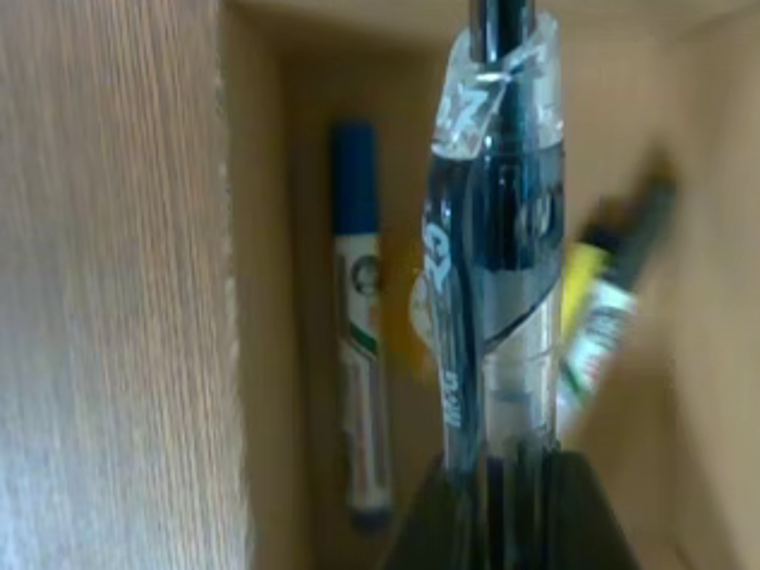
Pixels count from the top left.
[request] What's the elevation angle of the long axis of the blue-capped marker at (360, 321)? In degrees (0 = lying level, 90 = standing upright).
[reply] 1 degree
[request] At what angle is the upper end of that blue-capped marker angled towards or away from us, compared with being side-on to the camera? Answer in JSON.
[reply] {"direction": "towards", "degrees": 12}
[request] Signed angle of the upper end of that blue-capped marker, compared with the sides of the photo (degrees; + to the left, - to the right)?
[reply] 3
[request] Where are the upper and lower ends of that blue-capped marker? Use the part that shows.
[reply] (349, 123) and (373, 532)
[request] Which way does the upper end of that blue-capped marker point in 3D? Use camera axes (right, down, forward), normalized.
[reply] [-0.06, -0.99, -0.15]
